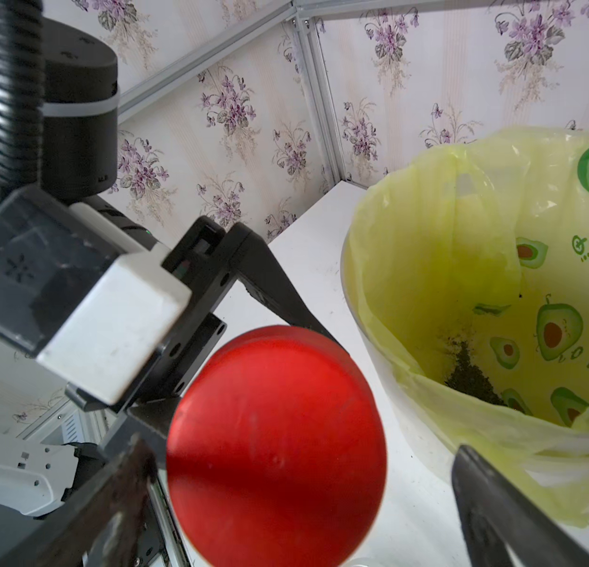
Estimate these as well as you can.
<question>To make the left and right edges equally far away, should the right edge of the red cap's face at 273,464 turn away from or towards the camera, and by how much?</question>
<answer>Turn it towards the camera by 2 deg.</answer>
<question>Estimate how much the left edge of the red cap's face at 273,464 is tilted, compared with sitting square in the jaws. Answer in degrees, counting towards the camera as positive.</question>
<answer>5</answer>
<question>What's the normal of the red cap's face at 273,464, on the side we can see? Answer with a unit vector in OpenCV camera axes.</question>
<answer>[0.08, -0.02, -1.00]</answer>
